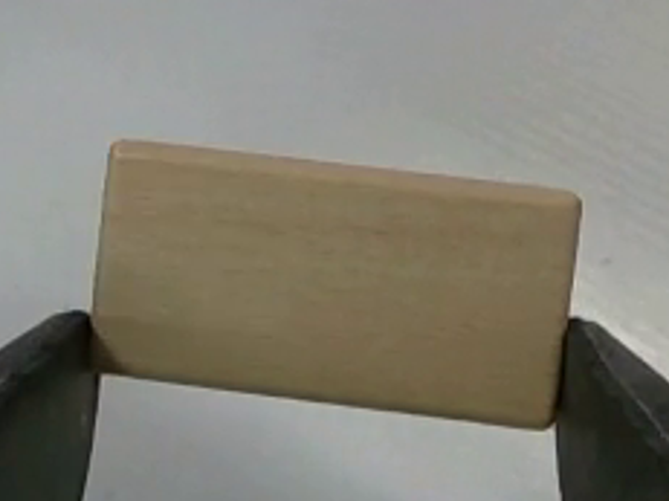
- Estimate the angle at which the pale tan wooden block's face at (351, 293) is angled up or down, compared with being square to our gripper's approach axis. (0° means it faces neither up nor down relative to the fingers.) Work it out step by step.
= Normal (right, down, forward): x=-0.10, y=0.13, z=-0.99
Fingers: x=0.03, y=-0.79, z=0.61
Result: up by 45°
